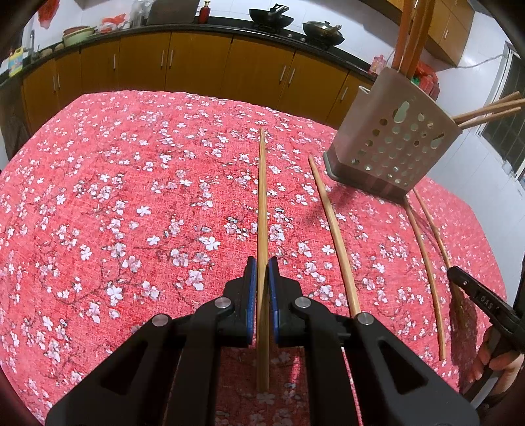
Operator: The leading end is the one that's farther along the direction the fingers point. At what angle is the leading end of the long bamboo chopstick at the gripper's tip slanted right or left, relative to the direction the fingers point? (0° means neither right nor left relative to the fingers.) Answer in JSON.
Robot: {"direction": "none", "degrees": 0}
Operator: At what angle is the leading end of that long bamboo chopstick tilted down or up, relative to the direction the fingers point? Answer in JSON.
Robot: {"direction": "up", "degrees": 35}
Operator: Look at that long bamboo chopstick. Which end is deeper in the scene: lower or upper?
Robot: the upper end
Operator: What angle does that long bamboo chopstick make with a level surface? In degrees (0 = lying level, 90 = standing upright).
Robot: 1°
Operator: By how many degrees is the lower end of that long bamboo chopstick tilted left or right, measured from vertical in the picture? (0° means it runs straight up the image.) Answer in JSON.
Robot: {"direction": "none", "degrees": 0}
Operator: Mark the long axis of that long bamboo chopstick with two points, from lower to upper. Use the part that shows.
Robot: [263, 392] and [261, 127]
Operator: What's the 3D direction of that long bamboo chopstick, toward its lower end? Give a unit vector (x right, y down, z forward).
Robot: [0.00, 0.77, -0.64]
